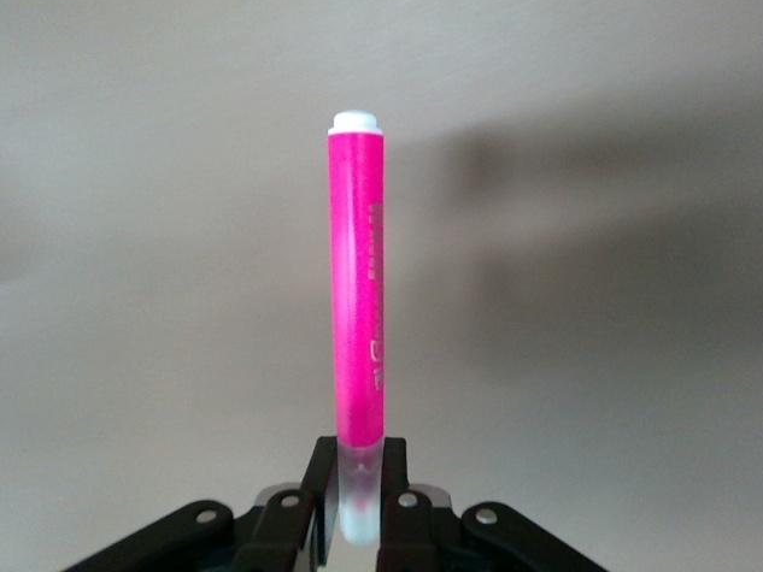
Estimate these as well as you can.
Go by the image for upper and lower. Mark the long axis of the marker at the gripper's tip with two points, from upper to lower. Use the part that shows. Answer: x=357, y=111 and x=359, y=545
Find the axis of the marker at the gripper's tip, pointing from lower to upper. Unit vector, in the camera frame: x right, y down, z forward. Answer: (0.01, -0.98, -0.19)
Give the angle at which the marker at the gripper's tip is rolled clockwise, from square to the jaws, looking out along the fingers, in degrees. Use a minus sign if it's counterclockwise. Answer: 2
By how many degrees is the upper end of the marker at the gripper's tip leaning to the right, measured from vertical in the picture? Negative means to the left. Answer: 0
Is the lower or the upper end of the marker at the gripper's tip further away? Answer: lower
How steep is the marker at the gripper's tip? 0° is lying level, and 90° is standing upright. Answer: 15 deg
